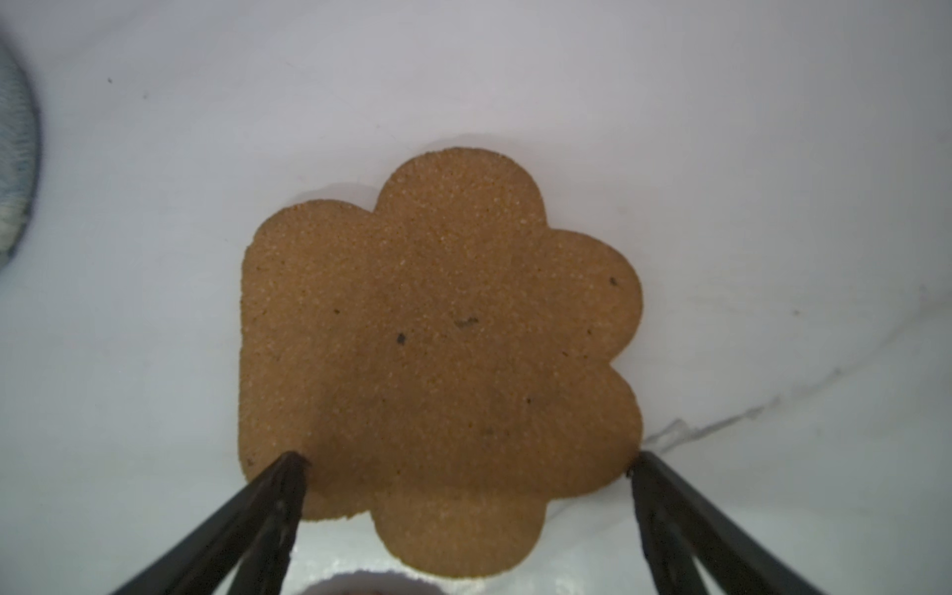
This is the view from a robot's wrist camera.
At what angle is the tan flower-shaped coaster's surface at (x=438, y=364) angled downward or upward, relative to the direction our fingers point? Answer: upward by 28 deg
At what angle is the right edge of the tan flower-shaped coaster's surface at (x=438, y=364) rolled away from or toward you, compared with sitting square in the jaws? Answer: toward me by 1 deg
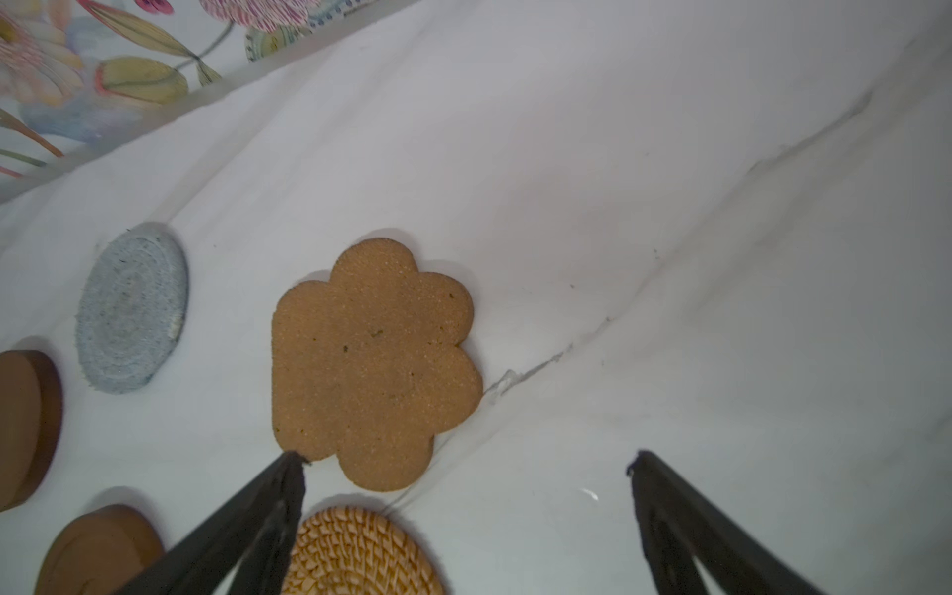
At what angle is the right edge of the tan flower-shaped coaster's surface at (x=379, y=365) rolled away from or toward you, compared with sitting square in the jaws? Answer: toward me by 16 deg
